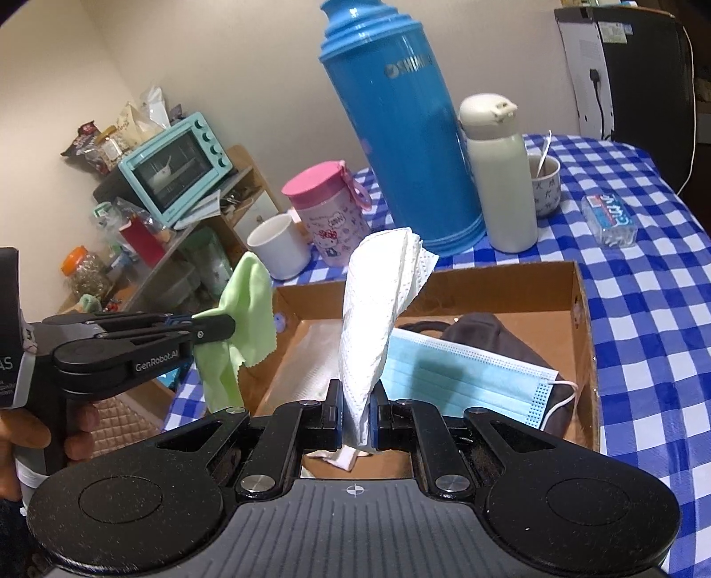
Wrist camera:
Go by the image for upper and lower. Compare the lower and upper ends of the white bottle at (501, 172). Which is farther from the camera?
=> Lower
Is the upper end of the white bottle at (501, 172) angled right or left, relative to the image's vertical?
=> Left
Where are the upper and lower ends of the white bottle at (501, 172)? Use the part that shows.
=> (479, 93) and (516, 253)
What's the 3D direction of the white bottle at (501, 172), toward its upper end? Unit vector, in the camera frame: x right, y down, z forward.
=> x=-0.41, y=-0.71, z=-0.57
